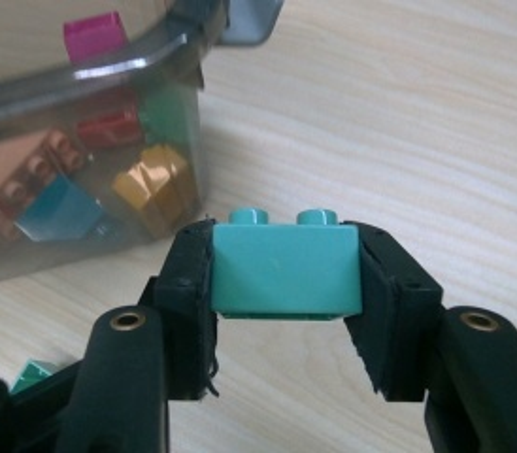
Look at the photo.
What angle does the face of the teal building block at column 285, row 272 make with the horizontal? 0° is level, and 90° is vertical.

8°

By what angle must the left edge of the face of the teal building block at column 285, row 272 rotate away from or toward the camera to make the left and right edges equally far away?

turn it away from the camera by 4°

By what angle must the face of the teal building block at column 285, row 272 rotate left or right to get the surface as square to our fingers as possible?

turn it right by 2°

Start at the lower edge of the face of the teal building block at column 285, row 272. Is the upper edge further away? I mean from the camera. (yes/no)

yes

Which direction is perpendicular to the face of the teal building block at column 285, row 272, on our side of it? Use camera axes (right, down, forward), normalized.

(0.01, -0.26, -0.96)

